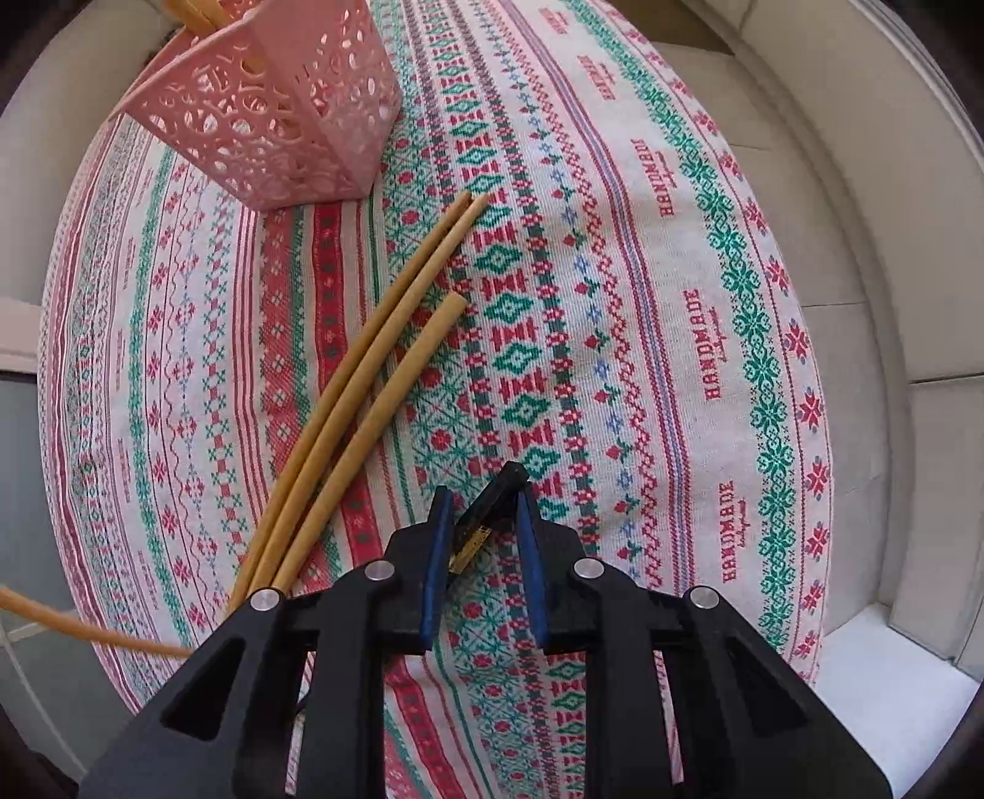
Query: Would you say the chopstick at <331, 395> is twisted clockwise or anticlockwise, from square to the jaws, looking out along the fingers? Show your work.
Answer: Ends: upper <469, 192>; lower <230, 616>
Axis, lower to upper (right, down, forward): [0.53, -0.84, 0.02]
Fingers: [-0.02, -0.24, 0.97]
Result: clockwise
